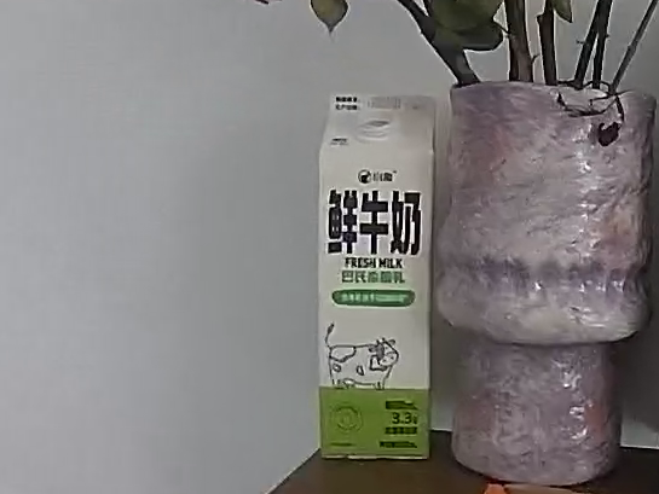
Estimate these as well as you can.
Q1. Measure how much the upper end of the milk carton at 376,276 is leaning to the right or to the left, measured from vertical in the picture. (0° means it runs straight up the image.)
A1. 1° right

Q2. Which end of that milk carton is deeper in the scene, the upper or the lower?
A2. lower

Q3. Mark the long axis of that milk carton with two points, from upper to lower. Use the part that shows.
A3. 383,95 and 376,457

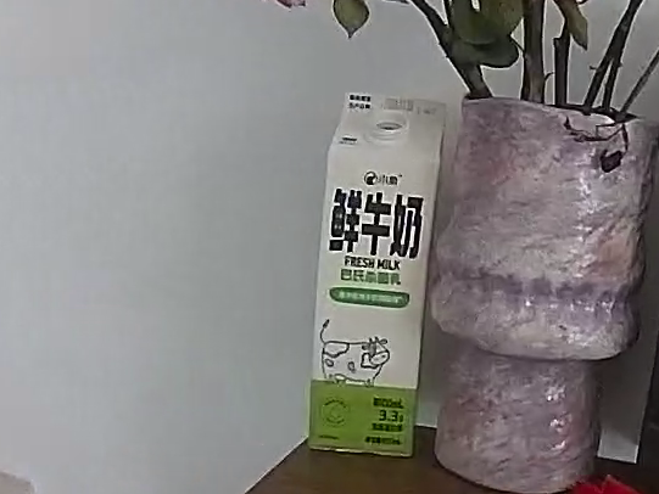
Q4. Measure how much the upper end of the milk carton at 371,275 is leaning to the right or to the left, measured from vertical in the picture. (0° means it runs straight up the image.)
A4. 4° right

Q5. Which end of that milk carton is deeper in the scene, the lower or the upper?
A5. lower

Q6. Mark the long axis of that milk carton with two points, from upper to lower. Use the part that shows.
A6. 389,95 and 361,455

